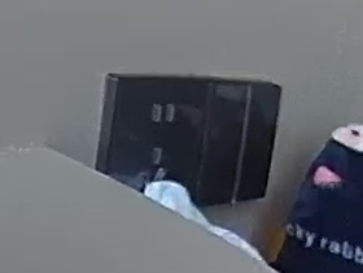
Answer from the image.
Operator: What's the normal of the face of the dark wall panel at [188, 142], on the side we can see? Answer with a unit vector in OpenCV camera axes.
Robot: [0.76, 0.29, -0.58]
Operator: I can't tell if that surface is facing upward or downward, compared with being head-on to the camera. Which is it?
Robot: Downward.
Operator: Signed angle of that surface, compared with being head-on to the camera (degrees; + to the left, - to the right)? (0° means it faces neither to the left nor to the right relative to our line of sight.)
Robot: -53
